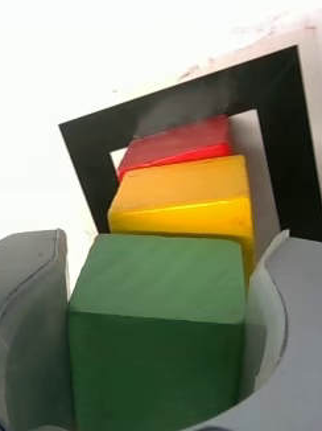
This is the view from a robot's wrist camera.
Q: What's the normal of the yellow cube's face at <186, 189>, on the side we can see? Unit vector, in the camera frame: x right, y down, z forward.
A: x=-0.16, y=-0.90, z=-0.40
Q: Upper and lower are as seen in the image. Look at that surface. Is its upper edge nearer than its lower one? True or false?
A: false
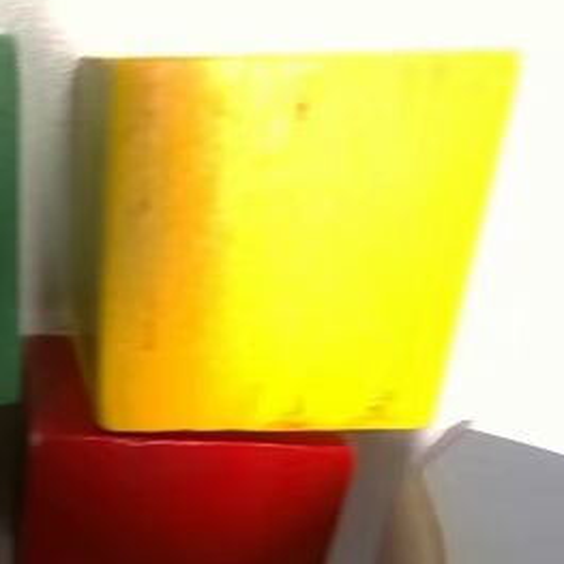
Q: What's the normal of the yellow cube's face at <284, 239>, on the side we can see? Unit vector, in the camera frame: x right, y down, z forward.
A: x=0.26, y=0.22, z=-0.94
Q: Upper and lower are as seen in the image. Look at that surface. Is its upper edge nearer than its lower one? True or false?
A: true
